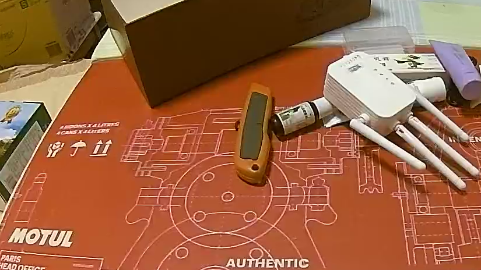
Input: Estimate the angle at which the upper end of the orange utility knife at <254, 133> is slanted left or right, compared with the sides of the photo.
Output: right by 7°
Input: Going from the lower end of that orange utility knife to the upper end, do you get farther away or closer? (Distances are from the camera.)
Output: farther away
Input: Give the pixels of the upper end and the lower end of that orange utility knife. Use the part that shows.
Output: <261, 83> and <248, 183>
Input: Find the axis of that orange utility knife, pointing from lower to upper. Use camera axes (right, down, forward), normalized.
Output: x=0.10, y=-0.68, z=0.73
